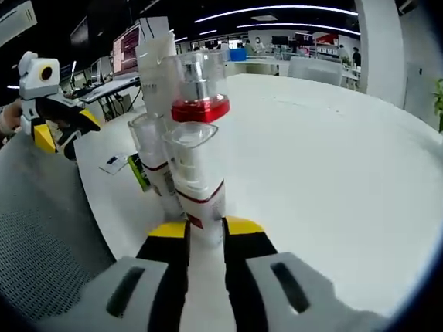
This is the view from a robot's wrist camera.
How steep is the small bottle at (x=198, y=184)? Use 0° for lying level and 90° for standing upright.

87 deg

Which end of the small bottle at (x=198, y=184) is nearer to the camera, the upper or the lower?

upper

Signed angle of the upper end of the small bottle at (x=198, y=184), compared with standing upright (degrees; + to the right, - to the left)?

2

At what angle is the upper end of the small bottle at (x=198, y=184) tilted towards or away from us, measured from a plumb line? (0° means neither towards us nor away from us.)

2 deg away

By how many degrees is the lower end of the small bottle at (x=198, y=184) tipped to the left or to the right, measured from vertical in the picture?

11 deg right

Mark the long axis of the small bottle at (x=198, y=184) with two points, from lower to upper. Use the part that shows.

(x=211, y=246) and (x=187, y=122)

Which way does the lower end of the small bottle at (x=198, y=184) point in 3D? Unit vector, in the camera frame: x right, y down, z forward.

x=0.06, y=0.80, z=0.60

